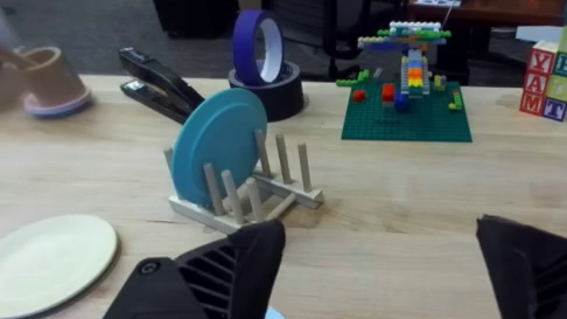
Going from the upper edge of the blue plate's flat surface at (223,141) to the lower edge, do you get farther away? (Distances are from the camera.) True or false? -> true
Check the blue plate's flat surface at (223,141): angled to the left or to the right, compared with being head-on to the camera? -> right
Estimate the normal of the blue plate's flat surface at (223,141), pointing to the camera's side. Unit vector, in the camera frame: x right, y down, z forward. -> (0.76, 0.39, -0.52)
